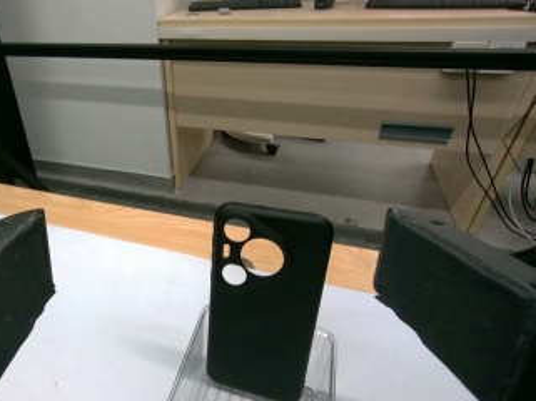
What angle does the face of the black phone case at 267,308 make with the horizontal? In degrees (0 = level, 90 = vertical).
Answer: 82 degrees
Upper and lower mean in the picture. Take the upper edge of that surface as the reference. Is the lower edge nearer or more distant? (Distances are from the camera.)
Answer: more distant
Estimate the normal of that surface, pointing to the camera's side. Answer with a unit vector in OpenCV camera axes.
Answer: x=-0.10, y=0.37, z=-0.92
